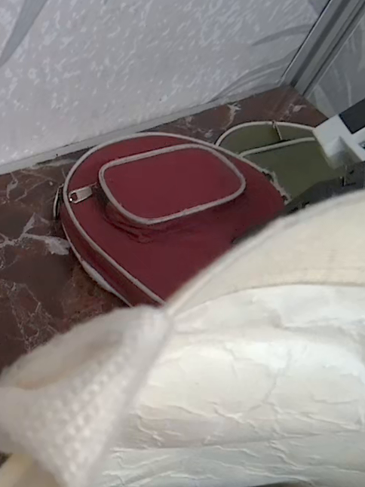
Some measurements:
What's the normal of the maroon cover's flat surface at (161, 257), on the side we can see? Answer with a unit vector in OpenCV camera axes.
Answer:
(0.37, -0.61, -0.70)
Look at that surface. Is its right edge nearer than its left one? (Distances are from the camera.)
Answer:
no
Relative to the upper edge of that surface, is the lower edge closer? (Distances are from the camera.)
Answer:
yes
